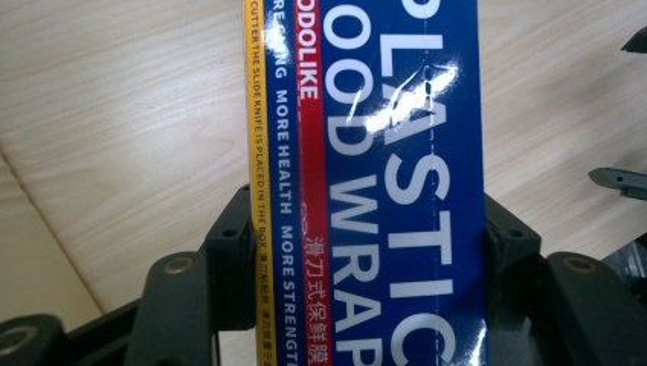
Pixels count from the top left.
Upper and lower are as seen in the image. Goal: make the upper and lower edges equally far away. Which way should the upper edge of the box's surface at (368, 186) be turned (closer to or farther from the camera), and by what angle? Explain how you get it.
Normal (right, down, forward): (0.04, 0.00, -1.00)
Result: Turn it 1 degree farther from the camera
